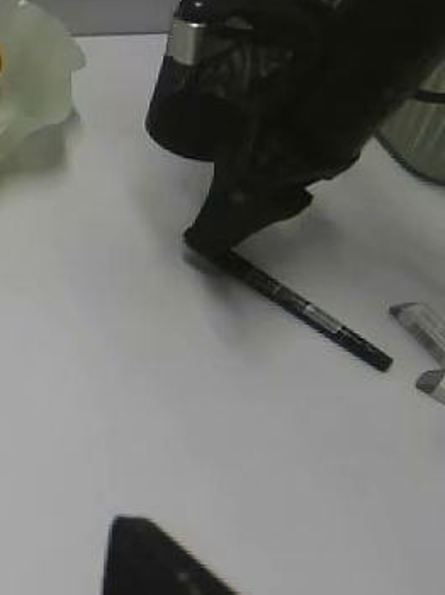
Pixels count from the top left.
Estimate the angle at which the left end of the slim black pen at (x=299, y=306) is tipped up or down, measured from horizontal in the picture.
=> 34° up.
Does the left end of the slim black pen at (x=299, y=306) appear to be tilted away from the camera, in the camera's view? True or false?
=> True.
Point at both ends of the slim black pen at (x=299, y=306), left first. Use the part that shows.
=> (x=215, y=250) and (x=390, y=367)
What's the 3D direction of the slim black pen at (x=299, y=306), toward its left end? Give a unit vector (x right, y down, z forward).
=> (-0.77, -0.58, 0.27)
